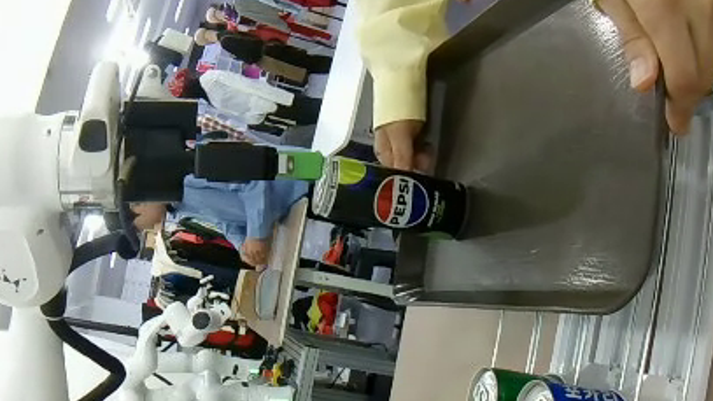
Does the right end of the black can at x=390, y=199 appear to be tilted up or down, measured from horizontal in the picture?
down
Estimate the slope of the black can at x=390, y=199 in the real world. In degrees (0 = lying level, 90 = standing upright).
82 degrees
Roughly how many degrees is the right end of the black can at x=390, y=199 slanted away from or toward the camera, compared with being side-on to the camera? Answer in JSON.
{"direction": "away", "degrees": 25}
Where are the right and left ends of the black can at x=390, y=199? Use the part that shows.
x=466, y=213 and x=314, y=185
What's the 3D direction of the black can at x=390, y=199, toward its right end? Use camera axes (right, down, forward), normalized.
x=0.91, y=0.16, z=0.37
